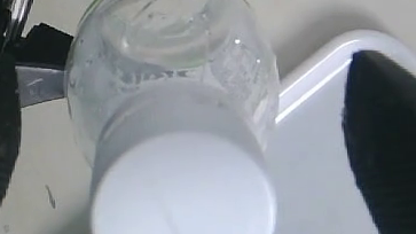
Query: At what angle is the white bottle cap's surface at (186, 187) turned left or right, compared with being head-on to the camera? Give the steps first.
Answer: Normal (right, down, forward): (0.01, 0.30, -0.95)
Result: left by 2 degrees
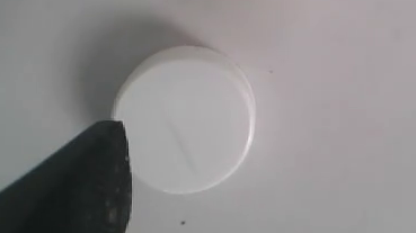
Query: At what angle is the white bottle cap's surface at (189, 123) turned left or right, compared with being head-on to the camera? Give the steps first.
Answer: Normal (right, down, forward): (-0.04, 0.25, -0.97)
Result: left by 4 degrees
